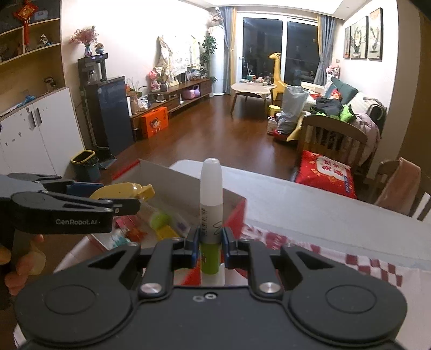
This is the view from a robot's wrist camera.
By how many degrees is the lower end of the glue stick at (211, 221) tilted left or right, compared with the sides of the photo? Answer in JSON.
{"direction": "left", "degrees": 1}
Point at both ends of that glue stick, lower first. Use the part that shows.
(210, 284) and (212, 158)
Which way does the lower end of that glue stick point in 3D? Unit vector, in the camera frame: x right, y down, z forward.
x=-0.02, y=1.00, z=-0.06
